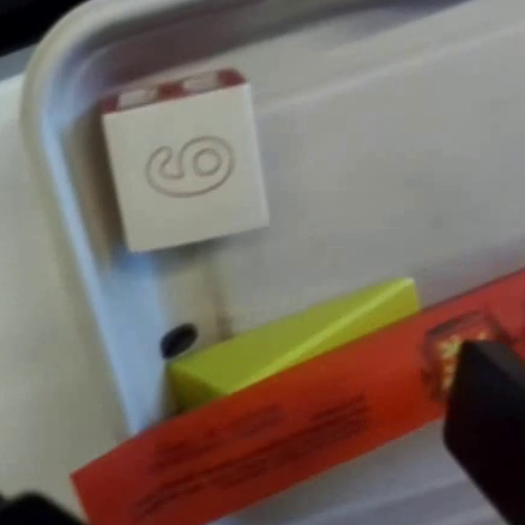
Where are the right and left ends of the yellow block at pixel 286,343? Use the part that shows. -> 418,289 and 163,392
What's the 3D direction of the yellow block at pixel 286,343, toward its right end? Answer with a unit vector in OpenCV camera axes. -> x=0.89, y=-0.37, z=0.27
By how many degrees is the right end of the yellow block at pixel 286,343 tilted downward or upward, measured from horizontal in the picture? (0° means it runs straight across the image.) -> 22 degrees up.
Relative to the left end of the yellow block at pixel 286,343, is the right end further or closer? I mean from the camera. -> Further.
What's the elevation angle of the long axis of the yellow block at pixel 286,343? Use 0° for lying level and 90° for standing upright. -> 8 degrees.
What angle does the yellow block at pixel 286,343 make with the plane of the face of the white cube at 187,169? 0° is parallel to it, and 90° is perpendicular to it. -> 9 degrees.
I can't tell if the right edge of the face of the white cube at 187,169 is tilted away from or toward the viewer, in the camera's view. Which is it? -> Away.
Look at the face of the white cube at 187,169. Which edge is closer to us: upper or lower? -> Upper.
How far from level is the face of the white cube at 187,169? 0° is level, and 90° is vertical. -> 3 degrees.
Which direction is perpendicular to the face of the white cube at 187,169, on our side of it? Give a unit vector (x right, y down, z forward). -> x=0.22, y=0.31, z=-0.92
